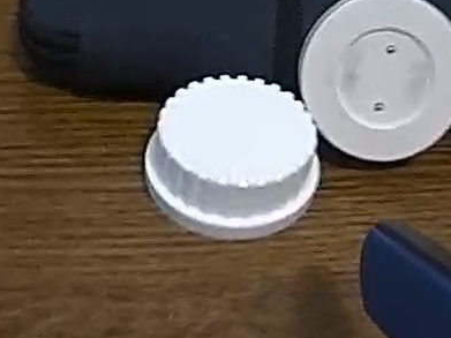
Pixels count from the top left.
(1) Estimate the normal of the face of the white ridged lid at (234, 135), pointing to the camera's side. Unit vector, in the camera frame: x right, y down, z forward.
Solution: (0.11, -0.67, -0.73)
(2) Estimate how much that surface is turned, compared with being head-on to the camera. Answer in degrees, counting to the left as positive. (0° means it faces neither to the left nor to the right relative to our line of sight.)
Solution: -9
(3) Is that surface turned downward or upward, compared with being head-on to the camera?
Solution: upward
